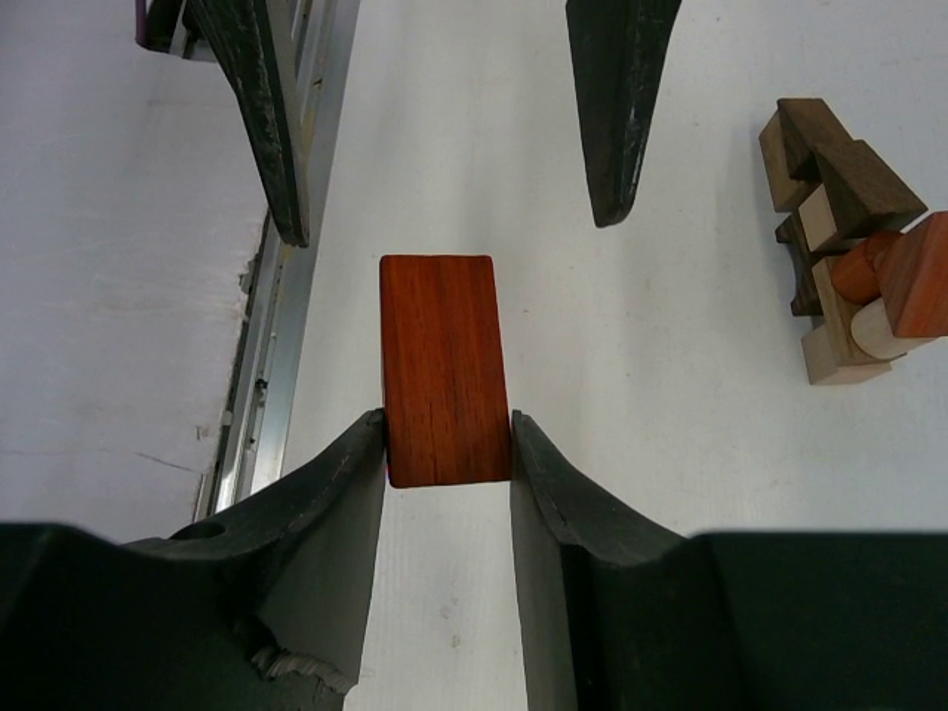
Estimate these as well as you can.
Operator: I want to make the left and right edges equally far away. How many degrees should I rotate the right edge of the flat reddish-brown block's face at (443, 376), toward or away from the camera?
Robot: Turn it 7° toward the camera
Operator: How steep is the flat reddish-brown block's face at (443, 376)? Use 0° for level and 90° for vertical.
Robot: 10°
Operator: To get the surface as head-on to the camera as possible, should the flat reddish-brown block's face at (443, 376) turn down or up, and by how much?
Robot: Turn it 17° down
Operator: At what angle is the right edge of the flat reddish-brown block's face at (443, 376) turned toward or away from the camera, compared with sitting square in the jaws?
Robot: 9° away
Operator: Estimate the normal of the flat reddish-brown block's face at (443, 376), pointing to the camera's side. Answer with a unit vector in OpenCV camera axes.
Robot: [0.16, -0.32, -0.93]
